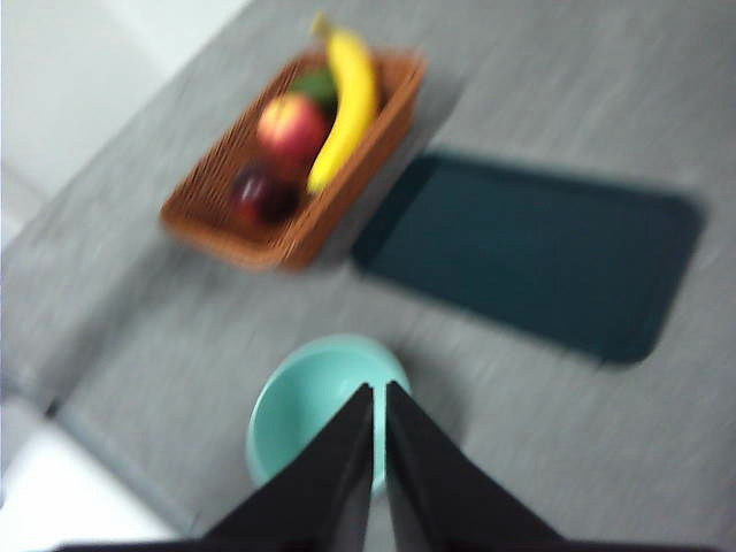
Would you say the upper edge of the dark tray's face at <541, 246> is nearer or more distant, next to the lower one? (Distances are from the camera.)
more distant
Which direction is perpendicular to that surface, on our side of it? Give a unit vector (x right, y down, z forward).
(-0.36, -0.53, -0.77)
